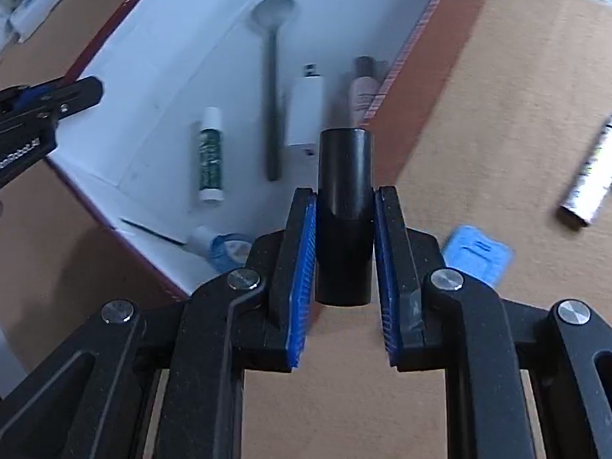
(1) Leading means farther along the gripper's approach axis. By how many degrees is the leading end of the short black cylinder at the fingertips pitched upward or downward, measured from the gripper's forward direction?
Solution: Up by 64°.
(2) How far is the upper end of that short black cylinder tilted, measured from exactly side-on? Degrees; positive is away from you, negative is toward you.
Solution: -6
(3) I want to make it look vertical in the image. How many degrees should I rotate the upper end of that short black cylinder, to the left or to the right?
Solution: Turn it left by 1°.
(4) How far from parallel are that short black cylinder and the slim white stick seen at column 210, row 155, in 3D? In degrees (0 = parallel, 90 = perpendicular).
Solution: 21°.
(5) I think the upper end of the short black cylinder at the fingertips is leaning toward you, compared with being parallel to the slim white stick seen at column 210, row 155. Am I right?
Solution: Yes.
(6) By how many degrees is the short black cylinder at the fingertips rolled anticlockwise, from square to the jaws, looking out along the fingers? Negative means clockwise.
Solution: -1
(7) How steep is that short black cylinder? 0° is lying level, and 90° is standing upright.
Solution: 18°.
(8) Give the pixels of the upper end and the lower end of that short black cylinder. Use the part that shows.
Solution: column 346, row 127 and column 343, row 307
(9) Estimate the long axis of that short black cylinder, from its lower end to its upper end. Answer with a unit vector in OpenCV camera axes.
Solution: x=0.02, y=-0.99, z=-0.13
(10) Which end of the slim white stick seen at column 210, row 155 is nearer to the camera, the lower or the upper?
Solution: Lower.
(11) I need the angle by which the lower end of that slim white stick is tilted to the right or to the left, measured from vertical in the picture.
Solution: Right by 1°.
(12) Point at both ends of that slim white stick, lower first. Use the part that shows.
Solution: column 211, row 202 and column 210, row 107
